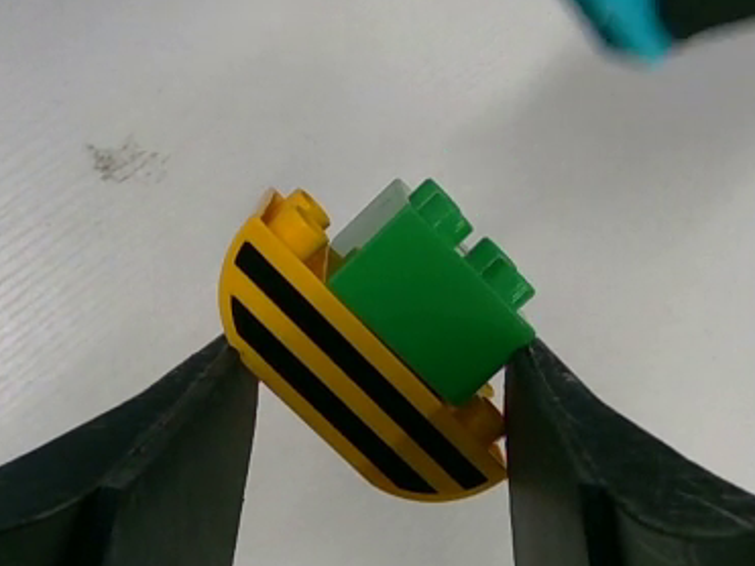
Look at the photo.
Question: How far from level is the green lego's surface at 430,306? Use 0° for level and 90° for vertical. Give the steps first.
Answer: Normal (right, down, forward): (0.00, 0.29, -0.96)
Up: (0.30, -0.12, -0.95)
Result: 29°

